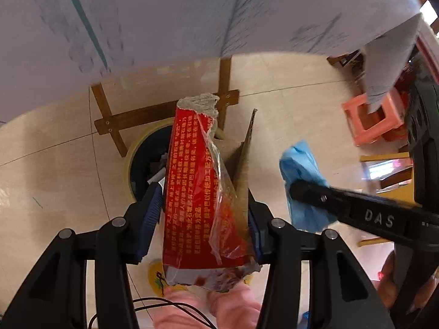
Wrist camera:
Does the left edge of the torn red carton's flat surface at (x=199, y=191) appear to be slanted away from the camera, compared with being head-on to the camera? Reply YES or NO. YES
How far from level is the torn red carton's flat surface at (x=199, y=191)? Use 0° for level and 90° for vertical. 23°
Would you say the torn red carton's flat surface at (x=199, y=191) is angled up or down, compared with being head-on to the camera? up
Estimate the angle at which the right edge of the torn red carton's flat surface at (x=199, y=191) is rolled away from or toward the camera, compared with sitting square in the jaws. toward the camera by 15°
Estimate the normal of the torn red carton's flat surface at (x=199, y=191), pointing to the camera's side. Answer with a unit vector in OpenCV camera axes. [-0.14, -0.32, -0.94]
